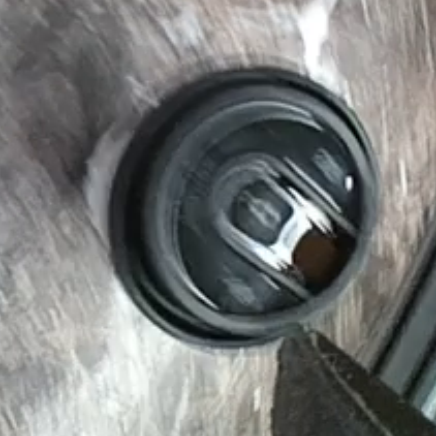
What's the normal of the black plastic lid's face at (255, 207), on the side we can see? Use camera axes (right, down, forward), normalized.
(0.32, 0.09, -0.94)
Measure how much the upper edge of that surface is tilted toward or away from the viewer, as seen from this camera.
4 degrees toward
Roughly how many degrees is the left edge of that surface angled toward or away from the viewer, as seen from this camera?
22 degrees toward
